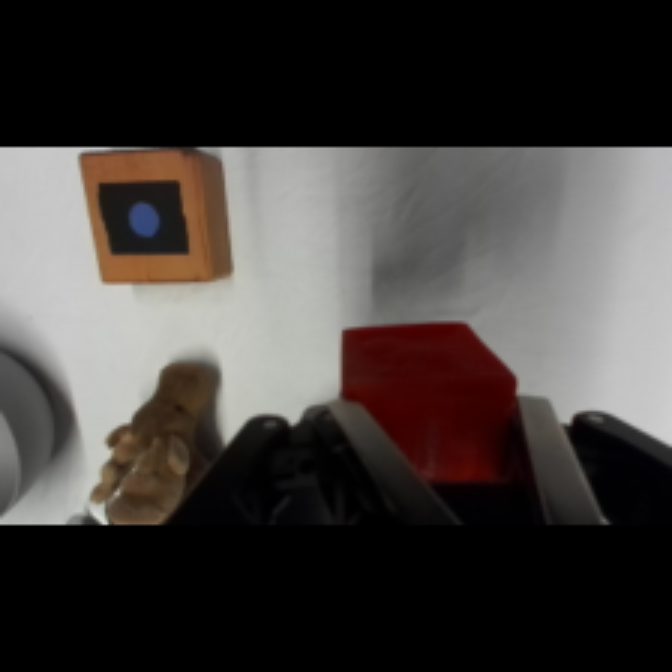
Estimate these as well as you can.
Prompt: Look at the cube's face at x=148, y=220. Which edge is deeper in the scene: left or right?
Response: Left.

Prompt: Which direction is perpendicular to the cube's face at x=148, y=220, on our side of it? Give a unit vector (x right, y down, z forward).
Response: (-0.12, 0.25, -0.96)

